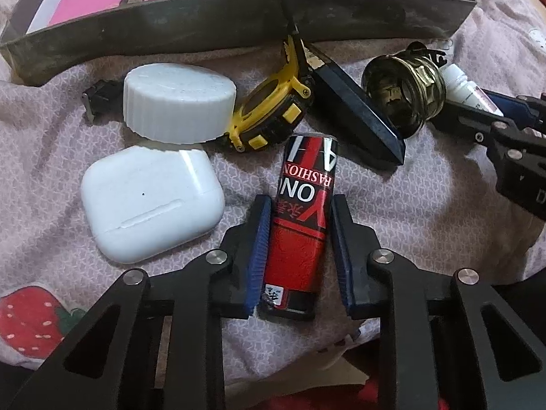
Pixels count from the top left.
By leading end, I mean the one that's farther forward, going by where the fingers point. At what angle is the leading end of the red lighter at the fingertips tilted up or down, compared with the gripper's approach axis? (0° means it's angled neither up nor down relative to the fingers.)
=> Up by 50°.
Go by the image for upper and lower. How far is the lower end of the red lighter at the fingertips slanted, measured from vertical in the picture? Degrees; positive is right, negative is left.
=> -8
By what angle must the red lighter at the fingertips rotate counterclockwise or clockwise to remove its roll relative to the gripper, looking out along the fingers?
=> Turn it counterclockwise by 9°.
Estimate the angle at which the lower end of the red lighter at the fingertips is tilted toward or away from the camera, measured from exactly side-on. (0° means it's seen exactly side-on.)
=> Toward by 5°.
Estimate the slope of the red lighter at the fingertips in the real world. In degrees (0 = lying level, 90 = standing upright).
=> 3°.
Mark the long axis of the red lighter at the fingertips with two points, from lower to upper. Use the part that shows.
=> (286, 318) and (311, 133)
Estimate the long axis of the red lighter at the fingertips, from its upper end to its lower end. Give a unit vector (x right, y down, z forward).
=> (-0.16, 0.98, -0.14)
